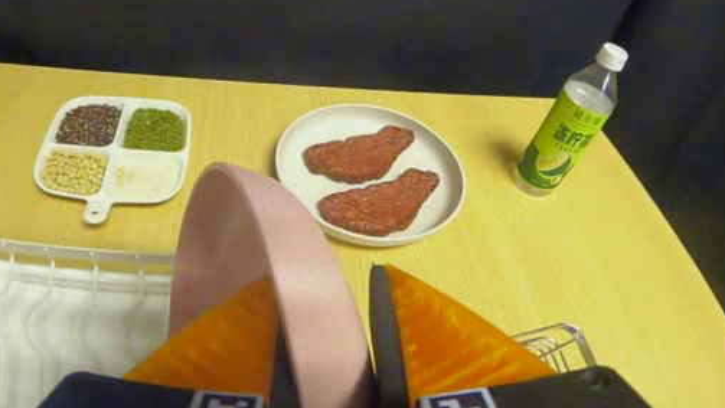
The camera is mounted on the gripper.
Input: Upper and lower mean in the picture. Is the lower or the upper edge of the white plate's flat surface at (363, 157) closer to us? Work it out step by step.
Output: Normal (right, down, forward): (0.20, -0.57, -0.80)
Result: Lower.
